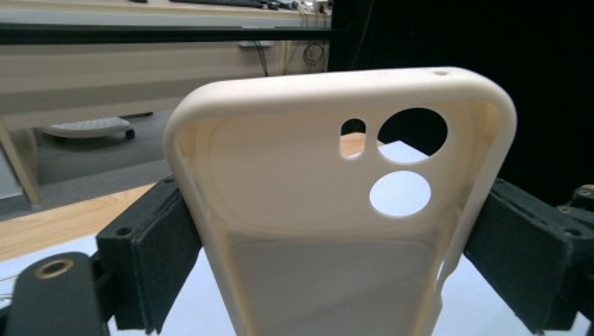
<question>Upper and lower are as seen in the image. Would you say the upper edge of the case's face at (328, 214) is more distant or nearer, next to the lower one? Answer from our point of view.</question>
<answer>Nearer</answer>
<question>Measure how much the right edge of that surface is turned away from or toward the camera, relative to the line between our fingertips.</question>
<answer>Away by 1 deg</answer>
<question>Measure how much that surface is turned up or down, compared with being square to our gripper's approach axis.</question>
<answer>Down by 12 deg</answer>
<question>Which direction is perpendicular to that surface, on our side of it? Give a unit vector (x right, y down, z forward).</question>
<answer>(0.01, 0.50, -0.87)</answer>
